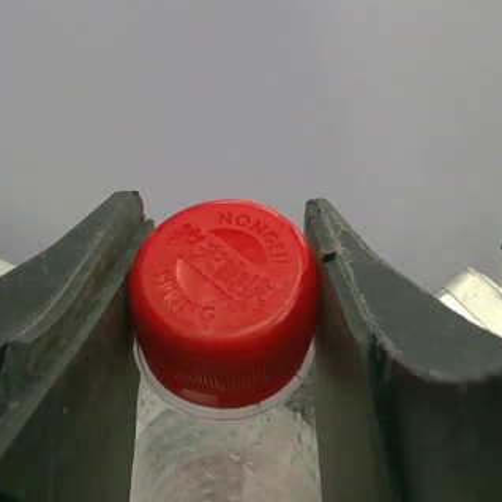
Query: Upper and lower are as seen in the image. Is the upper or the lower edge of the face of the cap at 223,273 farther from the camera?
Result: Upper.
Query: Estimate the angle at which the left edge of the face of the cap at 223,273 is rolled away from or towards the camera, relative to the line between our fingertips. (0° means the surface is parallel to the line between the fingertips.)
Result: Away by 1 degree.
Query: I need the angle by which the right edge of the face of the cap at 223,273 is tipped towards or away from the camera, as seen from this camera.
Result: Towards by 4 degrees.
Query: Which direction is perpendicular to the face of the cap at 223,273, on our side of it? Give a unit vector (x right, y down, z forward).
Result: [-0.02, -0.61, -0.79]
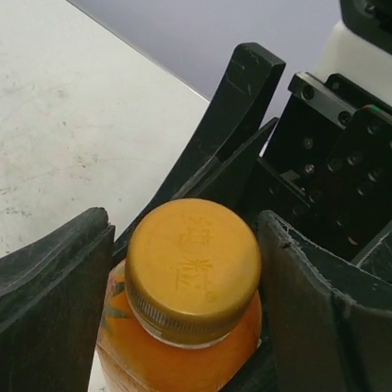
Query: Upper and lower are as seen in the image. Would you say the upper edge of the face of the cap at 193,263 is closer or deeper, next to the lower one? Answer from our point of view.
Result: Deeper.
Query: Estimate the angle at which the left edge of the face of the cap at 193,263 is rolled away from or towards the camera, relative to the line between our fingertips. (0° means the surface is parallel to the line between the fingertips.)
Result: Towards by 8 degrees.
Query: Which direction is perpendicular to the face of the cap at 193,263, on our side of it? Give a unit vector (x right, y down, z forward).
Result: [0.13, -0.54, -0.83]
